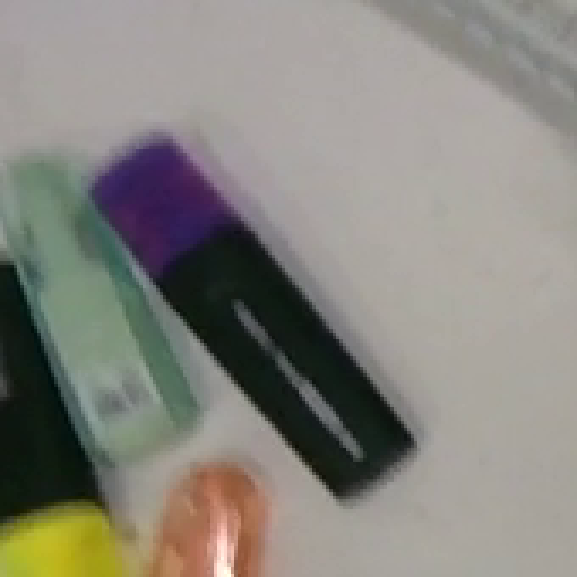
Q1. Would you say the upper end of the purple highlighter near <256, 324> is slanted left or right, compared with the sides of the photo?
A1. Left

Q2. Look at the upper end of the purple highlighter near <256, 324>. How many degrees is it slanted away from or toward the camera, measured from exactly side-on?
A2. 27° away

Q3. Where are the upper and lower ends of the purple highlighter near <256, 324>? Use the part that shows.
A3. <121, 154> and <380, 478>

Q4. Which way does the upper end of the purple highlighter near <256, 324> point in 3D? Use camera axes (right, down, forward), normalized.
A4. [-0.53, -0.72, 0.45]

